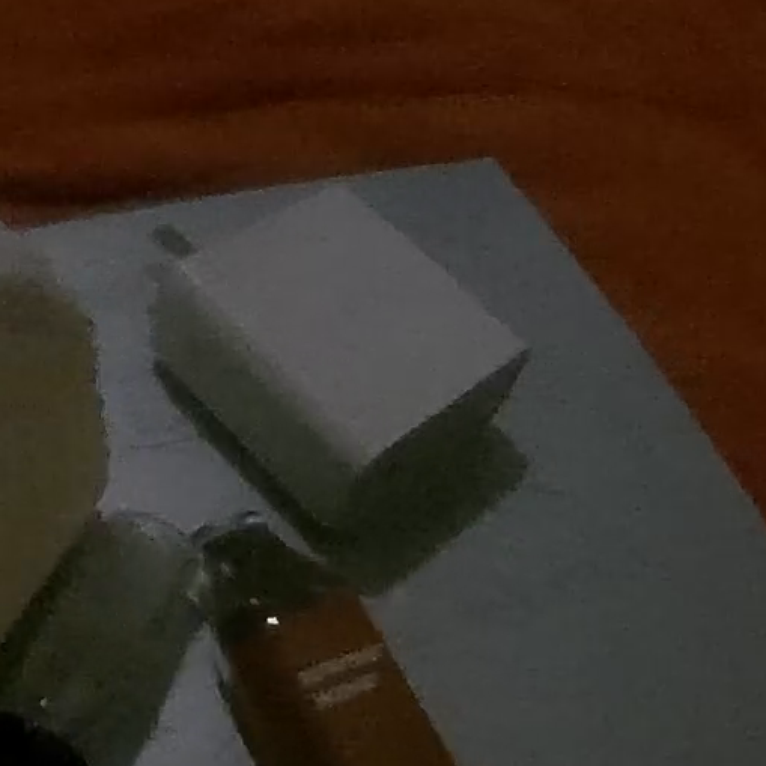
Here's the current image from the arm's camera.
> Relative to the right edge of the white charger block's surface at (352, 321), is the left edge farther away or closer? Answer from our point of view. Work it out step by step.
Normal (right, down, forward): [0.21, -0.61, -0.77]
Result: closer
